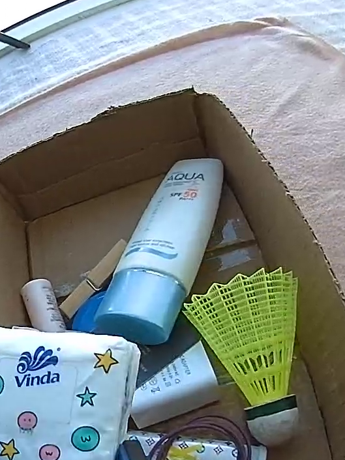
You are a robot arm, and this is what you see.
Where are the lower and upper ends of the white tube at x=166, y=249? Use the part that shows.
x=128, y=346 and x=200, y=152
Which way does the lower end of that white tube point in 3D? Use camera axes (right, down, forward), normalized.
[-0.27, 0.71, -0.65]
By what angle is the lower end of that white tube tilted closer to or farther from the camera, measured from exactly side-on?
Closer by 41°
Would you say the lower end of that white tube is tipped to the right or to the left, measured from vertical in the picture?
Left
